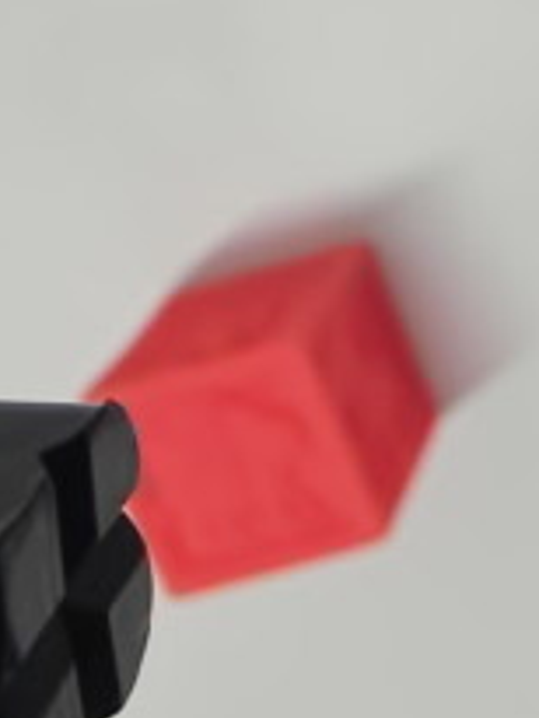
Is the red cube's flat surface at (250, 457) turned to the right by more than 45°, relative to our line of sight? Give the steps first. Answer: Normal (right, down, forward): x=-0.32, y=0.42, z=-0.85
Result: No.
